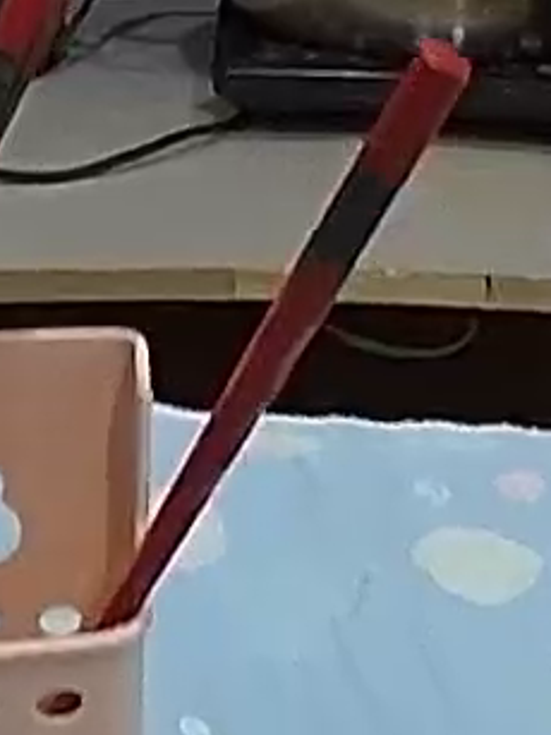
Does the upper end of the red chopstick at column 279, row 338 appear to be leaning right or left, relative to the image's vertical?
right
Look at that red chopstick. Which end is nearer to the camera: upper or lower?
upper
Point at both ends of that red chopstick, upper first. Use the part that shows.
column 451, row 47 and column 106, row 633
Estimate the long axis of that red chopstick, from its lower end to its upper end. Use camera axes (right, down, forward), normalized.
x=0.41, y=-0.69, z=-0.60
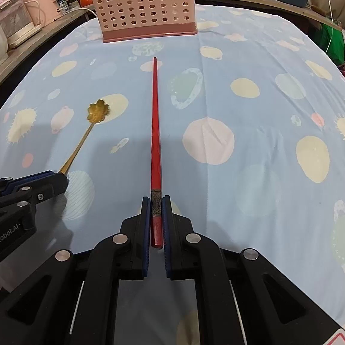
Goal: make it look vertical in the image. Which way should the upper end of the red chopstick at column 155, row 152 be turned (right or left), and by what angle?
turn it right by 1°
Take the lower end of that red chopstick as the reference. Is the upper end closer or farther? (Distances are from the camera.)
farther
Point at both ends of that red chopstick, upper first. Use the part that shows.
column 154, row 57 and column 157, row 248
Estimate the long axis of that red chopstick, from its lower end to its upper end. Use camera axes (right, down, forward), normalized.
x=-0.06, y=-0.86, z=0.51
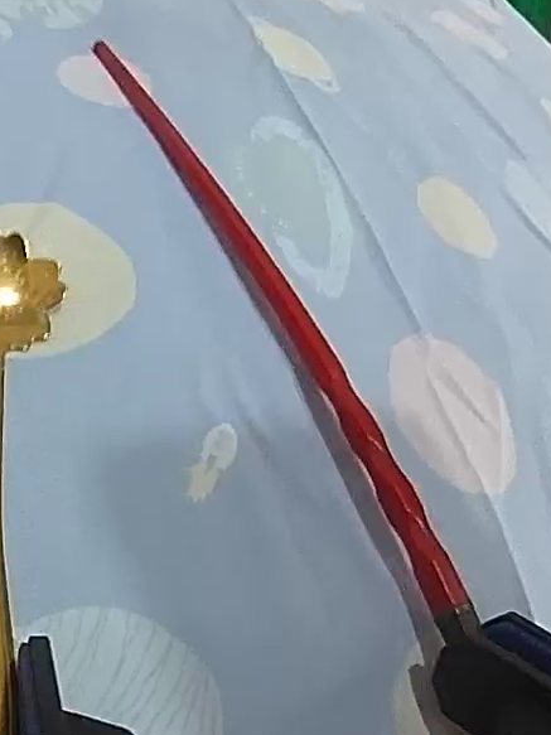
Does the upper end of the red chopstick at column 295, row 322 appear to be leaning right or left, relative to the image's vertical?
left
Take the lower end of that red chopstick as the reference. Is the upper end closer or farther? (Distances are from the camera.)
farther
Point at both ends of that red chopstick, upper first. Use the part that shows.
column 94, row 45 and column 457, row 621
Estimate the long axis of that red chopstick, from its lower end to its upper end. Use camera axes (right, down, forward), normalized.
x=-0.48, y=-0.80, z=0.37
